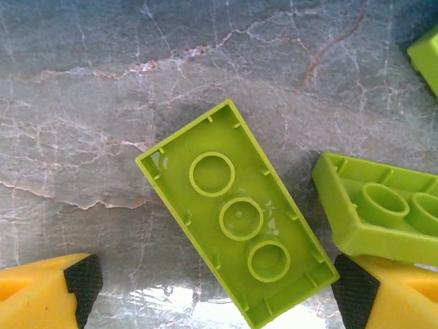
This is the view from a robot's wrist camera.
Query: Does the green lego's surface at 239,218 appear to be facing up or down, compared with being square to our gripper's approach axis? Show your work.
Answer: Normal (right, down, forward): x=0.04, y=0.09, z=-1.00
Fingers: x=-0.01, y=-0.44, z=0.90
Result: up
